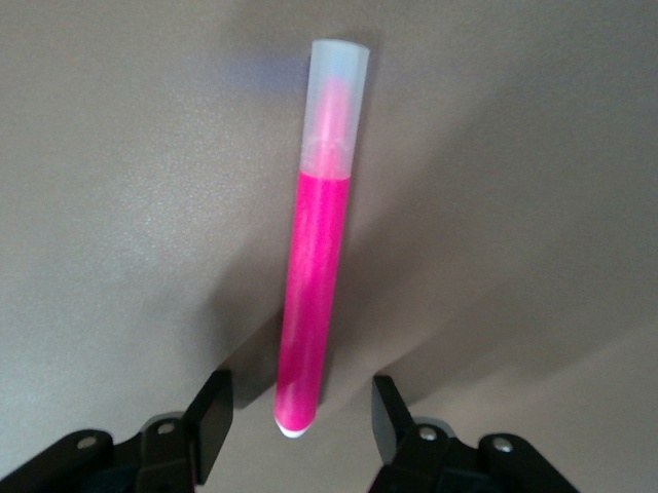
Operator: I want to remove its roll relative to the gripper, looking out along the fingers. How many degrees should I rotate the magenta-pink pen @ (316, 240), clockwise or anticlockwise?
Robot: Turn it anticlockwise by 7°.
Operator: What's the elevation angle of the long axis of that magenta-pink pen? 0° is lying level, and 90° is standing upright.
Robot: 1°.
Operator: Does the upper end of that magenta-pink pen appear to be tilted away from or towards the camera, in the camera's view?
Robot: Towards the camera.
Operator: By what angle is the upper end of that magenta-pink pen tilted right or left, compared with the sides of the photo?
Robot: Right by 6°.
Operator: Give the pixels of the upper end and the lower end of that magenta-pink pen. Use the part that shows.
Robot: (339, 40) and (295, 437)
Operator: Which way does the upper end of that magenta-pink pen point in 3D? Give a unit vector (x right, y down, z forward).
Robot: x=0.11, y=-0.94, z=-0.32
